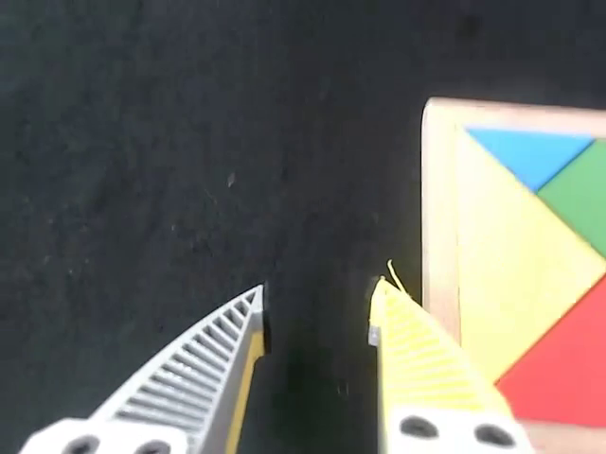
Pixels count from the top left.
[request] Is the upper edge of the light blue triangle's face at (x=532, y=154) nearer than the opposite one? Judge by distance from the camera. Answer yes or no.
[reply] No.
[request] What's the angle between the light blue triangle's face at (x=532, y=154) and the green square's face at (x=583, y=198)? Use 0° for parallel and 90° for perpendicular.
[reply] 1 degree.
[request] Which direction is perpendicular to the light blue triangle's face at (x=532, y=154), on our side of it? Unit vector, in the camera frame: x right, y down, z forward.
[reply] (0.00, -0.20, -0.98)
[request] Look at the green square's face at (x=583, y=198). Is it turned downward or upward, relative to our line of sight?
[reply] Up.
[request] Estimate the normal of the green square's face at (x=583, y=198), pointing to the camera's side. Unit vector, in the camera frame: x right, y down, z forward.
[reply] (-0.01, -0.21, -0.98)
